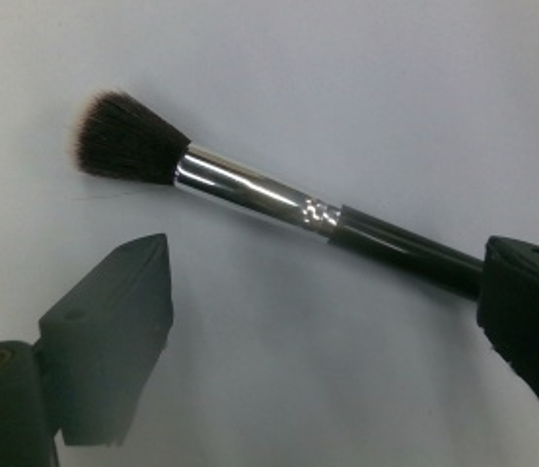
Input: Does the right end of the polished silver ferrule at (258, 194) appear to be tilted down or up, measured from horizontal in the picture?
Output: down
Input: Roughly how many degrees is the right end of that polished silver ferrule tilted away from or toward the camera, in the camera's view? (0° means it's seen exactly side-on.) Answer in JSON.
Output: {"direction": "toward", "degrees": 5}
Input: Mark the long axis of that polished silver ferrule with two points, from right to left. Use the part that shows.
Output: (336, 225) and (179, 161)
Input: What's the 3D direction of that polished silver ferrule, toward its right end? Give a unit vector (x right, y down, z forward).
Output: x=0.93, y=0.38, z=-0.03
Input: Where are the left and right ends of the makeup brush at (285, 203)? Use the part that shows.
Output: (81, 123) and (483, 282)
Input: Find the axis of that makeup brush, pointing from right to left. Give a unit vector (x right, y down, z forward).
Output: x=-0.93, y=-0.37, z=0.01
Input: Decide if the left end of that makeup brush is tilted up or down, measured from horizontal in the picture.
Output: up
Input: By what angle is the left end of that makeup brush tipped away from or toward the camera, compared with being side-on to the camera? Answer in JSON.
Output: {"direction": "none", "degrees": 0}
